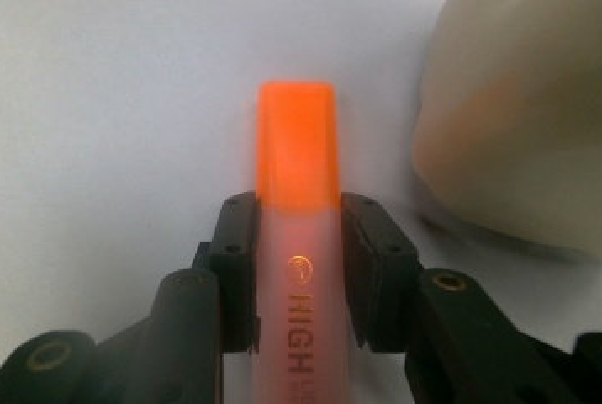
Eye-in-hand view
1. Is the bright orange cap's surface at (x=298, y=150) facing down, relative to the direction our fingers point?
no
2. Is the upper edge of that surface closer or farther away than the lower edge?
farther away
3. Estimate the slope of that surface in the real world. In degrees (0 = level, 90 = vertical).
9 degrees
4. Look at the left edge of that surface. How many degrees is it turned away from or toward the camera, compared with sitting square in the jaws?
away from the camera by 8 degrees
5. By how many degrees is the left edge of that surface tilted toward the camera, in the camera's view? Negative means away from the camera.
-3
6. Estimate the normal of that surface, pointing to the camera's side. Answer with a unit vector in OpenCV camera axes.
(-0.04, -0.28, -0.96)
